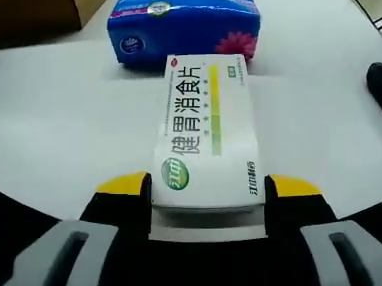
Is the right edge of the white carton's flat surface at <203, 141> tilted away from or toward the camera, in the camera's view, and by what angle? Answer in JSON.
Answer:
{"direction": "toward", "degrees": 1}
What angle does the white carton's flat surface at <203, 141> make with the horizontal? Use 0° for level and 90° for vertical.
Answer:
1°
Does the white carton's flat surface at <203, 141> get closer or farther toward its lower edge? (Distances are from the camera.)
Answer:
closer
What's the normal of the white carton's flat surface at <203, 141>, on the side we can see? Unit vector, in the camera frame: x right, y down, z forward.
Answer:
x=-0.06, y=-0.41, z=-0.91
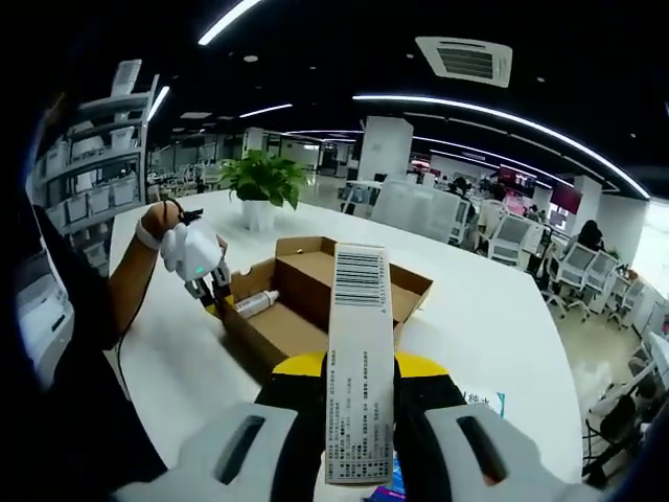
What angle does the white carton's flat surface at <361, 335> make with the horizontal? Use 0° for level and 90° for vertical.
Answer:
37°
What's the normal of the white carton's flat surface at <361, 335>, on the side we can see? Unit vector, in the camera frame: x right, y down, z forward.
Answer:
x=0.07, y=-0.49, z=-0.87
